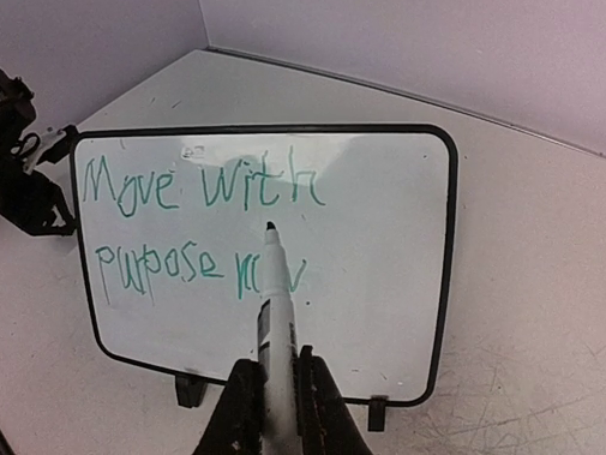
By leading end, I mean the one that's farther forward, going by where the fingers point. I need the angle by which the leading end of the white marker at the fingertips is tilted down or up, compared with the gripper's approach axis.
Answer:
2° up
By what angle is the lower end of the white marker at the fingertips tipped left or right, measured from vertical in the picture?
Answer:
2° right
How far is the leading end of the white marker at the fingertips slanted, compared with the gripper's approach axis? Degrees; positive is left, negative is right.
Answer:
1
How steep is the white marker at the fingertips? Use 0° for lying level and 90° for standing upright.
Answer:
12°
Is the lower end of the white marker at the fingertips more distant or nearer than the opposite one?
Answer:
nearer
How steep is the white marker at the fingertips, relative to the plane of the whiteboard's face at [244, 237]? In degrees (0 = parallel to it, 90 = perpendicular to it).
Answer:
65°
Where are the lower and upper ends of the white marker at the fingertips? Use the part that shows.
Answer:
[282, 454] and [273, 222]
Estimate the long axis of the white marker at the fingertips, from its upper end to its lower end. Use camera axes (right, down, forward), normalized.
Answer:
[0.08, 0.60, -0.80]
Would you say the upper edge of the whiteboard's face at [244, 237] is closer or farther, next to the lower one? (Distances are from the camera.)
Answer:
closer
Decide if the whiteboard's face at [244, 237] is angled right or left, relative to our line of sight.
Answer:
left
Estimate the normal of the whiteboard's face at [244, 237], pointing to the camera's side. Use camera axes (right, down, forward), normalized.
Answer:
[-0.20, 0.30, -0.93]
